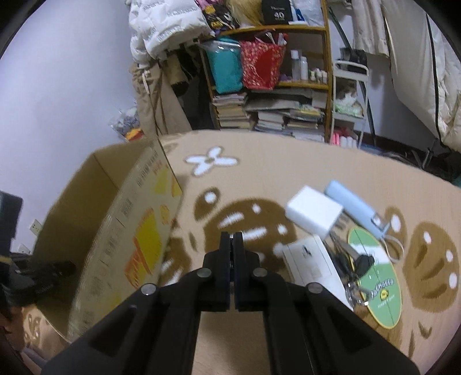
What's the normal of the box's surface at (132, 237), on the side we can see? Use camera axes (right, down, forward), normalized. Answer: [0.99, 0.00, -0.15]
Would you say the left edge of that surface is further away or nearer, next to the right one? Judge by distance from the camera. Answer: nearer
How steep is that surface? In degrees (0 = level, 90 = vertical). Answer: 87°
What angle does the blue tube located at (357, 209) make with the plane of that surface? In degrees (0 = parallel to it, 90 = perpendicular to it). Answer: 34°
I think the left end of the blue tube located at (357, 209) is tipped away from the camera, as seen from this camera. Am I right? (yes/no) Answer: yes
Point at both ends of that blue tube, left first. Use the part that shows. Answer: (328, 184) and (384, 236)
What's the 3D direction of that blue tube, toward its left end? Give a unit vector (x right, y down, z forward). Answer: [-0.46, -0.58, 0.68]
